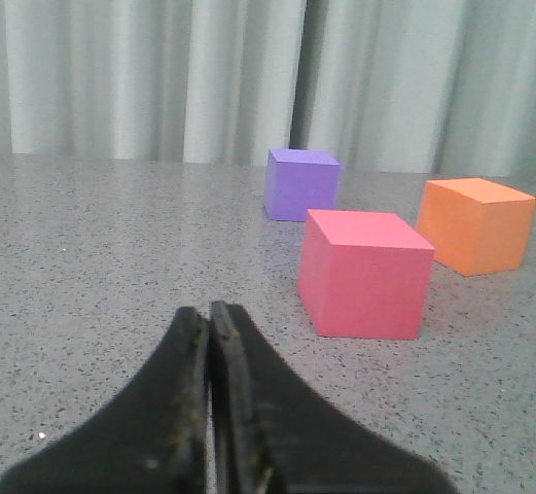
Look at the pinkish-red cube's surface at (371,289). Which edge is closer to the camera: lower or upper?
upper
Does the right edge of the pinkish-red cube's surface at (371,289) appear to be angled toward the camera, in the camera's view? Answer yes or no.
no
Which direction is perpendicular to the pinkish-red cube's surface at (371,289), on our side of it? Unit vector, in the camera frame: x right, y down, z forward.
x=0.12, y=0.39, z=-0.91
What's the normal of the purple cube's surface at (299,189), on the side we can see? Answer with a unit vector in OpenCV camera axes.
x=0.14, y=0.39, z=-0.91
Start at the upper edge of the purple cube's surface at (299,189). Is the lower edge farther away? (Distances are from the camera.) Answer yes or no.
yes
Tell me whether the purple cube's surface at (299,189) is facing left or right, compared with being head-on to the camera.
right
